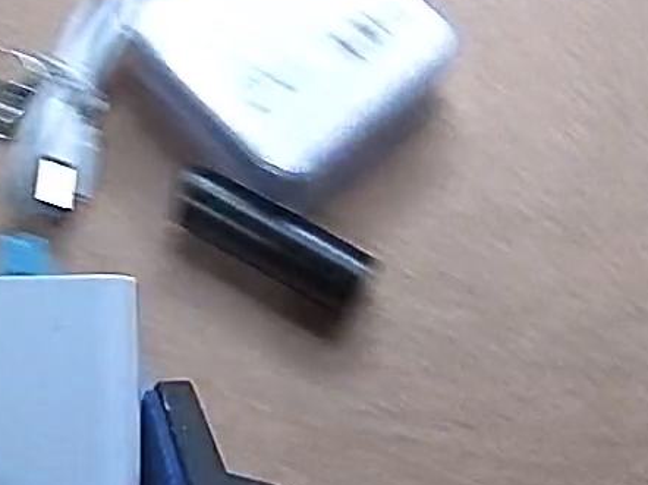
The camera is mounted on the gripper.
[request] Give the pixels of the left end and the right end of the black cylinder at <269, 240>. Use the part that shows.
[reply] <173, 186> and <363, 294>
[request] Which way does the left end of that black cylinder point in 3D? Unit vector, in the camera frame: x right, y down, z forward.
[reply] (-0.87, -0.49, 0.06)
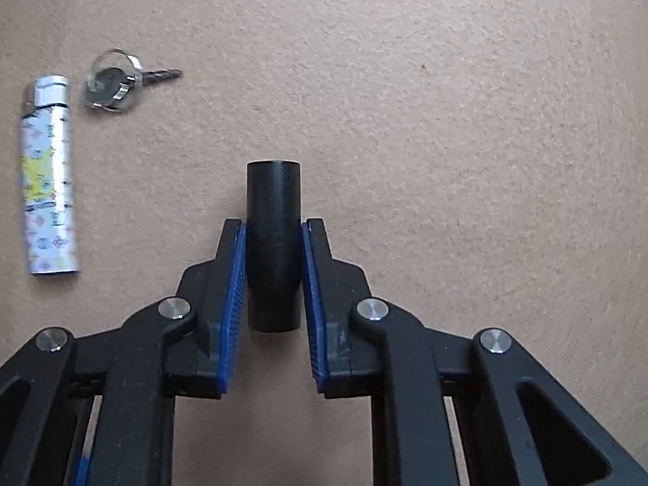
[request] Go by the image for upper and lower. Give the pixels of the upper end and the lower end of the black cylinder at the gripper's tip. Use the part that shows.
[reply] <274, 160> and <273, 332>
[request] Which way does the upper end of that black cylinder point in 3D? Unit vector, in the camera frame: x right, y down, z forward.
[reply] (0.00, -0.99, -0.14)
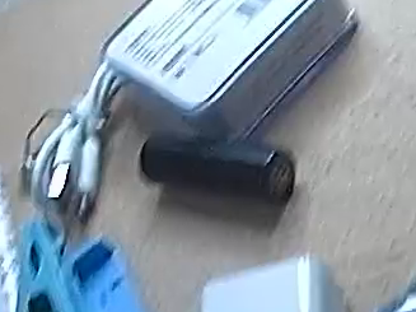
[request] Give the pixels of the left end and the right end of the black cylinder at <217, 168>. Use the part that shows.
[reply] <139, 158> and <296, 179>
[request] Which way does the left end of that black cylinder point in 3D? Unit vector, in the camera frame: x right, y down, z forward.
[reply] (-0.78, -0.10, 0.61)
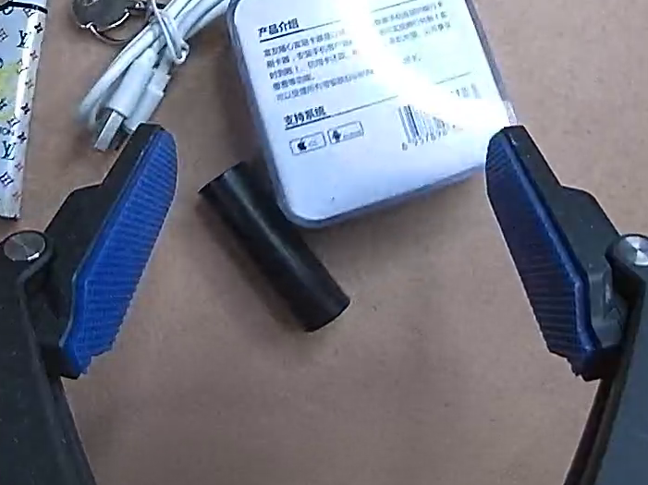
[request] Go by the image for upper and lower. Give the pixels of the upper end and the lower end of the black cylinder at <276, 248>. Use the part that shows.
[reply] <222, 172> and <332, 321>
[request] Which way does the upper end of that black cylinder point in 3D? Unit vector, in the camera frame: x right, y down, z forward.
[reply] (-0.58, -0.80, -0.13)
